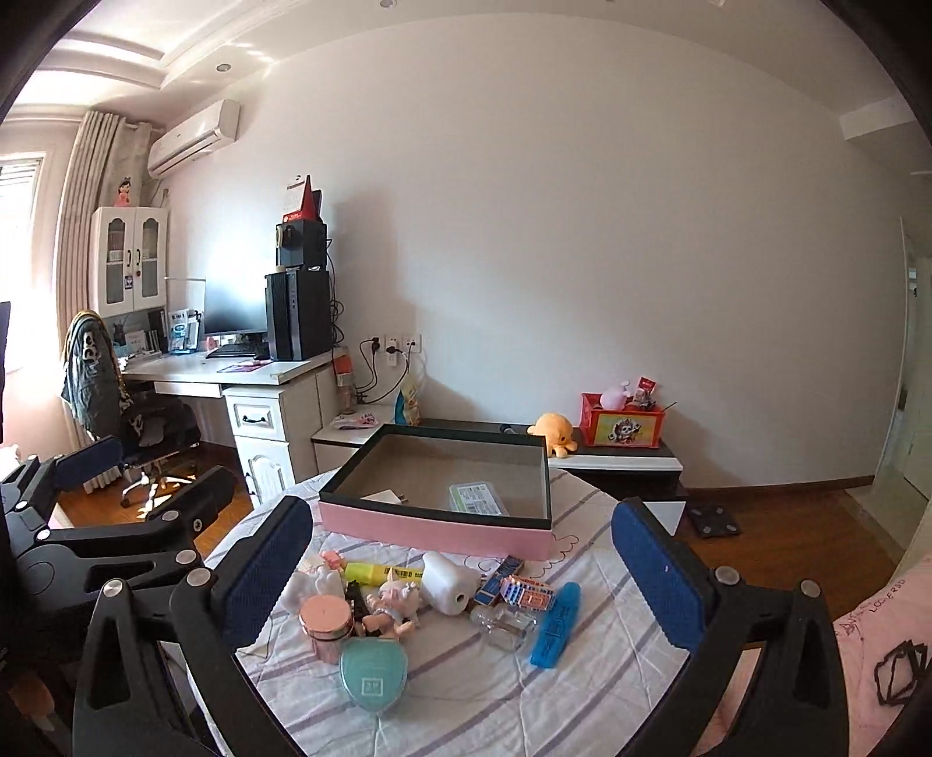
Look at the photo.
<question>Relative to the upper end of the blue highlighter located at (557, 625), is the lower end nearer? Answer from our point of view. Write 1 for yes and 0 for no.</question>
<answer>1</answer>
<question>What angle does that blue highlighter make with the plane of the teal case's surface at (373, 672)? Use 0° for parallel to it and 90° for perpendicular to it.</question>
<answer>1 degree.</answer>
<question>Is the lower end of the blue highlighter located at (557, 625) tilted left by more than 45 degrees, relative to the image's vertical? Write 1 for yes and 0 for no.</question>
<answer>0</answer>
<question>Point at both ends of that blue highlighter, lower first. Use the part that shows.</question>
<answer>(539, 667) and (574, 582)</answer>
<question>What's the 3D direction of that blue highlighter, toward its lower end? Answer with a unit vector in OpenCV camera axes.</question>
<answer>x=-0.46, y=0.27, z=-0.84</answer>
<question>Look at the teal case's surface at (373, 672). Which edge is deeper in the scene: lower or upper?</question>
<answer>Upper.</answer>
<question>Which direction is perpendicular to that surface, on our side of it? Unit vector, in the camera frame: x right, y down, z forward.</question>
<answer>x=0.02, y=-0.95, z=-0.31</answer>
